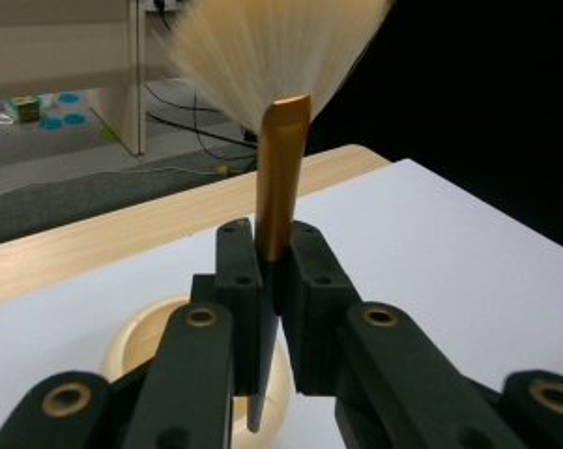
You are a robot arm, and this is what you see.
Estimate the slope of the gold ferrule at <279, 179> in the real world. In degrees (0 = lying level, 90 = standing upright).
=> 83 deg
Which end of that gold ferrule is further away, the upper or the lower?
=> Lower
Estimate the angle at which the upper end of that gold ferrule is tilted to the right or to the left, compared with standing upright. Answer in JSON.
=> {"direction": "left", "degrees": 6}
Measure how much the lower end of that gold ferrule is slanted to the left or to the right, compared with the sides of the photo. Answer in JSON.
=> {"direction": "left", "degrees": 5}
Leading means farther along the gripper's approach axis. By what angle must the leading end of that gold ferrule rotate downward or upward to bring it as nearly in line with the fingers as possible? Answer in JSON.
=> {"turn": "up", "degrees": 73}
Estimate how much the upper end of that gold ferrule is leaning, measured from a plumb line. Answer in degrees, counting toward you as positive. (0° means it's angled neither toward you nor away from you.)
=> -3
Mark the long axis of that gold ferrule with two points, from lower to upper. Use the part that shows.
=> <271, 261> and <287, 94>
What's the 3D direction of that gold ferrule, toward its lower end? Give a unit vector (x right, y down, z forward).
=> [-0.09, 0.82, 0.56]
